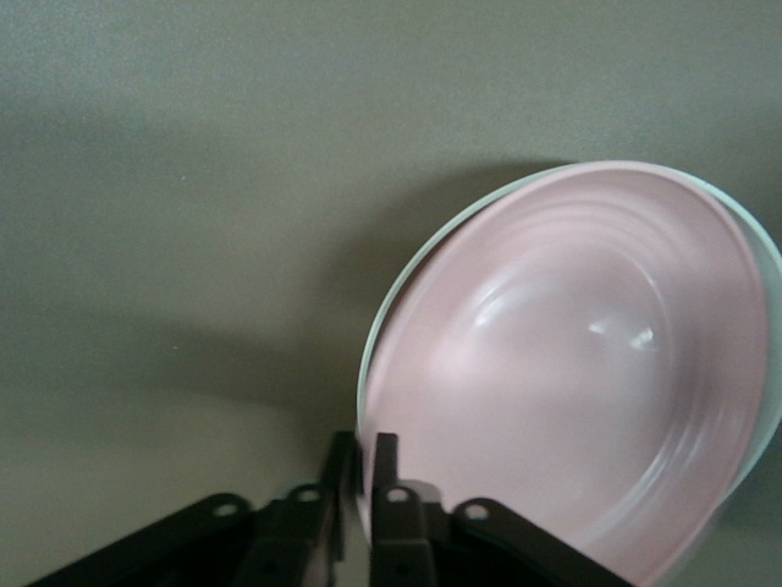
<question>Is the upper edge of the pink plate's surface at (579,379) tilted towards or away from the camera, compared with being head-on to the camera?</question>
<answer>towards</answer>
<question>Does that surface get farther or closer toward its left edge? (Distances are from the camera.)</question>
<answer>closer</answer>
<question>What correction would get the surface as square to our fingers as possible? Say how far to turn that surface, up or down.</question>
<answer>turn it 8 deg up</answer>
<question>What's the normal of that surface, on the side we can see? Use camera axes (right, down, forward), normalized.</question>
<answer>[0.13, 0.21, -0.97]</answer>
